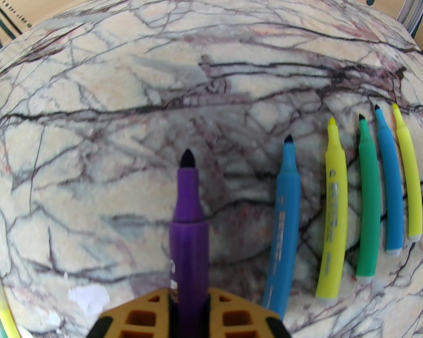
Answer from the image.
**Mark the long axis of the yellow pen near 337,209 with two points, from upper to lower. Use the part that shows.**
330,117 and 325,299

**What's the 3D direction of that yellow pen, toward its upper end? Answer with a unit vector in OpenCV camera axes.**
[0.11, -0.95, 0.29]

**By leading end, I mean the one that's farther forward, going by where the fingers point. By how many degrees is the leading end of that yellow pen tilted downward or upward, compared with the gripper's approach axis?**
Up by 47 degrees

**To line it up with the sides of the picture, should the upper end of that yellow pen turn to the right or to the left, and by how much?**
Turn it left by 2 degrees

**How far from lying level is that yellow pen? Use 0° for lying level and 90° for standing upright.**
1 degree

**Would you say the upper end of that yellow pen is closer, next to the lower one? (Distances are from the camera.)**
No

